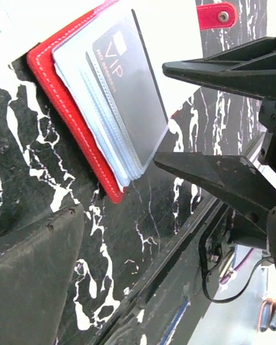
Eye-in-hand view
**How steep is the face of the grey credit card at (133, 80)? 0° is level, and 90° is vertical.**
2 deg.

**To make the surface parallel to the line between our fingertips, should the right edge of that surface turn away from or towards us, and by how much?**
Turn it towards us by 65 deg.

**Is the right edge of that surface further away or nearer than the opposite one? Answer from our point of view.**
Further away.

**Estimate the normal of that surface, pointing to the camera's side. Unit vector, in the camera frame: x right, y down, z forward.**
(0.85, 0.10, -0.52)

